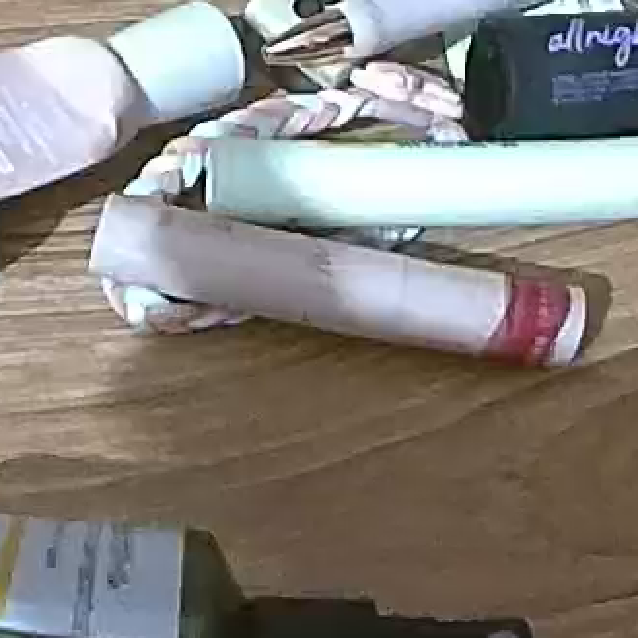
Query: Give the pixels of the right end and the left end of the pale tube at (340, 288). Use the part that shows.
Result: (584, 332) and (98, 228)
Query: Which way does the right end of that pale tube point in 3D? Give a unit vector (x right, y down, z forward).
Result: x=0.97, y=0.23, z=0.09
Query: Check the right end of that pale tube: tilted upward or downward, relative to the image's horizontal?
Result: Down
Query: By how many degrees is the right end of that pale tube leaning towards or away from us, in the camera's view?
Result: 6° away
